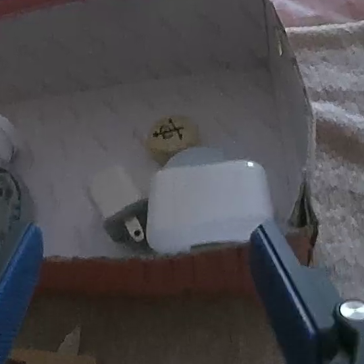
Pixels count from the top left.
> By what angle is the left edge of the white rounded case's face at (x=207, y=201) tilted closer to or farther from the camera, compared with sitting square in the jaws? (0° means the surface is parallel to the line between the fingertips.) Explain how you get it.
Normal (right, down, forward): (-0.22, -0.54, -0.81)
Line between the fingertips: (0.99, 0.00, 0.10)
Result: 18° farther from the camera
